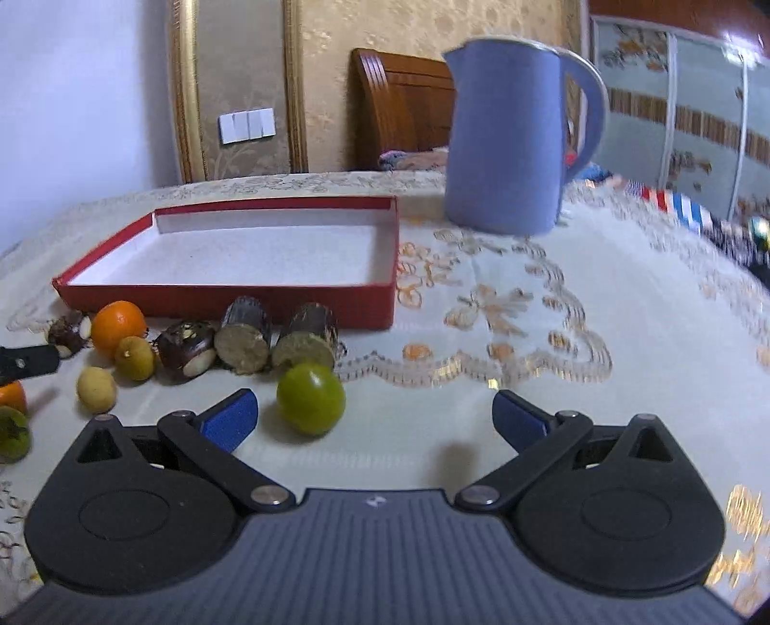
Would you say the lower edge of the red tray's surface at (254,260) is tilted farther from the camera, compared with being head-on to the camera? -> no
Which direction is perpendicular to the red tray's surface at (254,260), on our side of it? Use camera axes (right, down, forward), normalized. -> (0.00, -0.81, -0.59)
